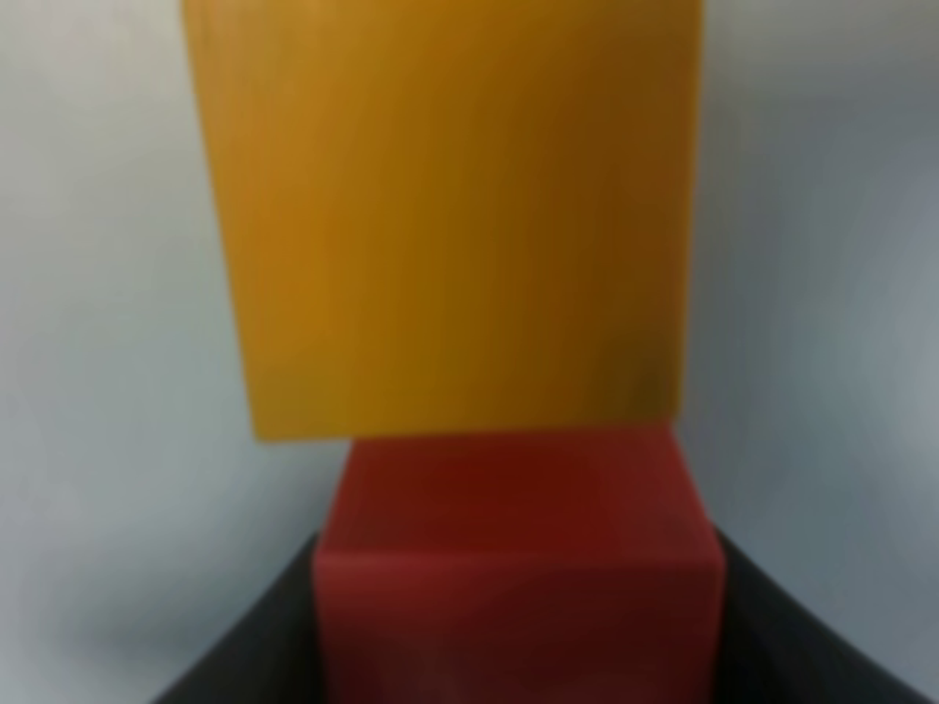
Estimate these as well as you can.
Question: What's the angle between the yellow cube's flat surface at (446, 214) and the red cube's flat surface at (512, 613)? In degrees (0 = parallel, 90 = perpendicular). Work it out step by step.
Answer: Normal (right, down, forward): x=0.06, y=0.34, z=-0.94
Other normal: x=-0.03, y=0.32, z=-0.95
Result: 6 degrees

